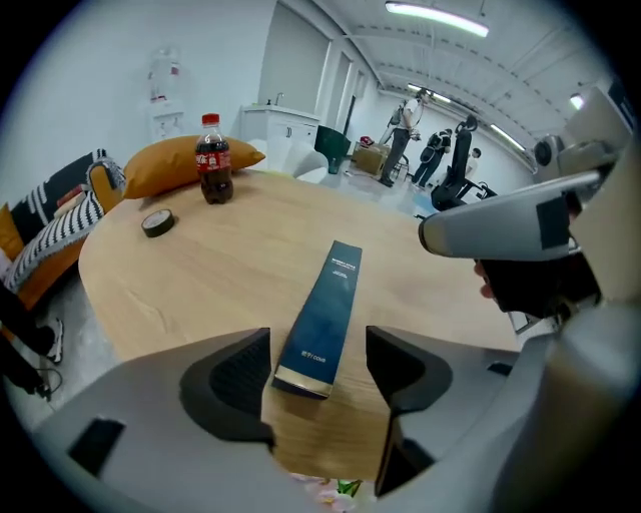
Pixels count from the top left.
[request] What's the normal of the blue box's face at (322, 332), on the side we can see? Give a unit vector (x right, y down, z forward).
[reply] [0.19, -0.70, -0.69]
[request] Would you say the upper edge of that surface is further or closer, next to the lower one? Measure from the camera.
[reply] Further.
